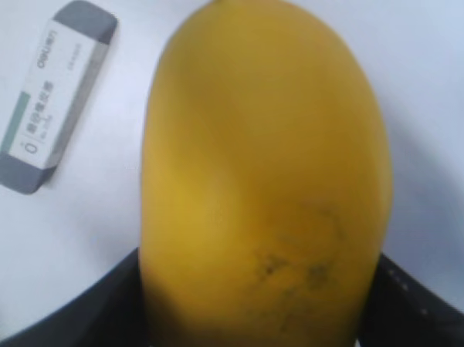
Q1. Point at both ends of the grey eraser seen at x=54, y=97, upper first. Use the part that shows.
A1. x=92, y=3 and x=17, y=192

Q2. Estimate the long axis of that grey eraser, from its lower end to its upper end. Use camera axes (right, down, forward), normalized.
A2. (0.42, -0.90, -0.15)

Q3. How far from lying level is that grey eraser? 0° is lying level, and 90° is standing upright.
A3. 2 deg

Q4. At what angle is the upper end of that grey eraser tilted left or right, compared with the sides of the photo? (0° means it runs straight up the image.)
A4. right by 22 deg

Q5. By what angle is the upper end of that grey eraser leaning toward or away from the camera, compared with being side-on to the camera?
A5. toward by 9 deg

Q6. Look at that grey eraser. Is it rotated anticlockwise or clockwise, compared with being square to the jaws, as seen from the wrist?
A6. clockwise

